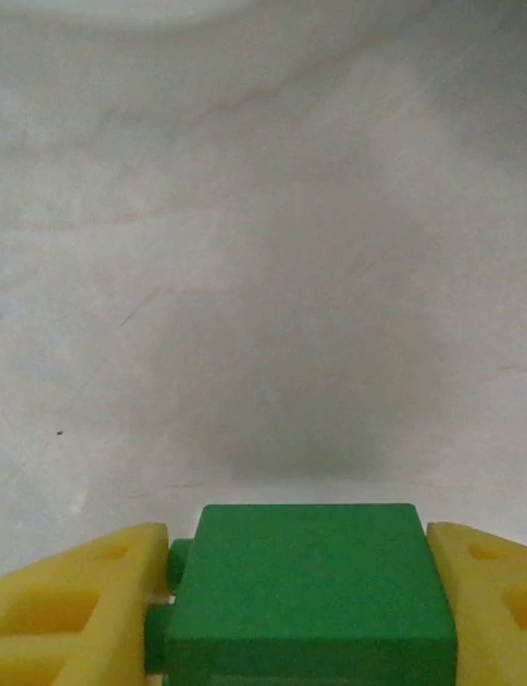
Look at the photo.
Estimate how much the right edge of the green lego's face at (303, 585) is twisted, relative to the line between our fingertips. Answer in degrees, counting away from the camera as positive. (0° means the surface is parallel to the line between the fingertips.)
-1

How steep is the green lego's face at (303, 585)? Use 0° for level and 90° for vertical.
85 degrees.

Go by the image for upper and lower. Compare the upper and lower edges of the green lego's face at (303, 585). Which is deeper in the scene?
The upper edge.

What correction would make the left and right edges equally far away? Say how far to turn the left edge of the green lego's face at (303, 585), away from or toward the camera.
Turn it 1 degree toward the camera.

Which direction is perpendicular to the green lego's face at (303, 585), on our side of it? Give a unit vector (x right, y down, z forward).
x=-0.04, y=-0.94, z=-0.34

